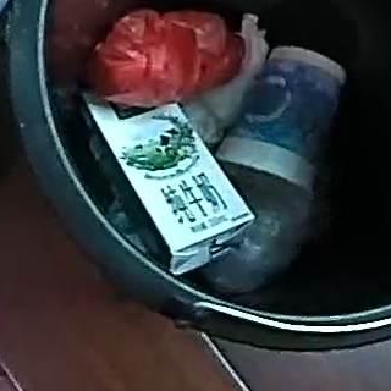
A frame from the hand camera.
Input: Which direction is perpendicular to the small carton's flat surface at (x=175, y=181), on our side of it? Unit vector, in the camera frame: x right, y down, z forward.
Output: [0.14, -0.54, -0.83]
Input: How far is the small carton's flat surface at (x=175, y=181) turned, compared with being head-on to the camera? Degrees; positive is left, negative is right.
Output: -8
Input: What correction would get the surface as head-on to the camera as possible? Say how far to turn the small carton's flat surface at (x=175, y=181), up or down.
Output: turn it 34° down
